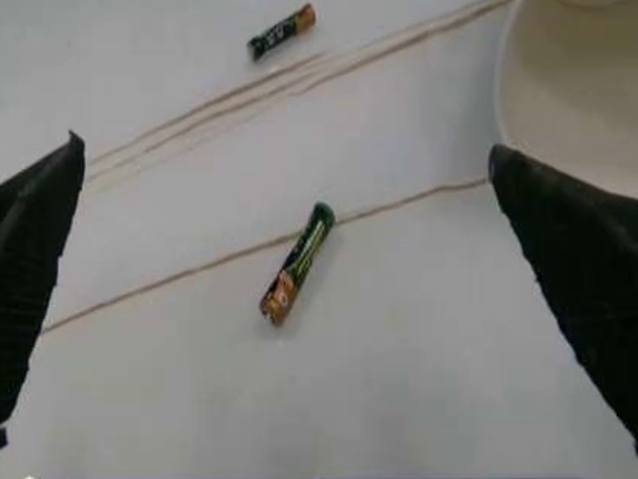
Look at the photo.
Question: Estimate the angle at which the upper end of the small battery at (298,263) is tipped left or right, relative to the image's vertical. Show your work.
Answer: Ends: upper (328,206); lower (268,320)
Result: 28° right

